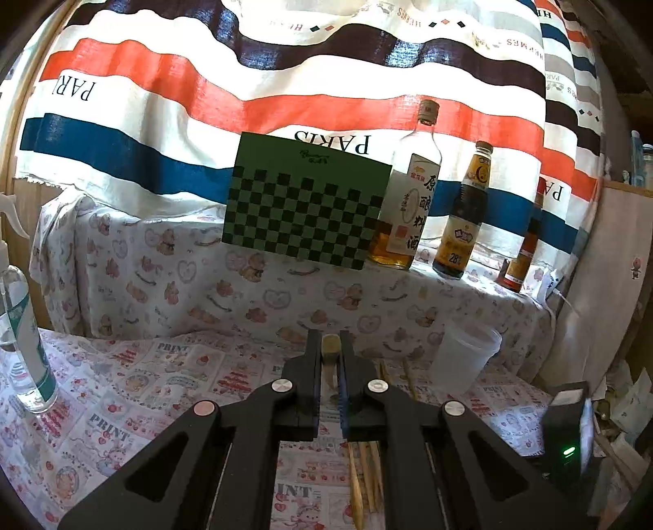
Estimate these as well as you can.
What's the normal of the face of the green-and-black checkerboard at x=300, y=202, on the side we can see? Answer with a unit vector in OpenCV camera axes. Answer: [0.07, 0.36, -0.93]
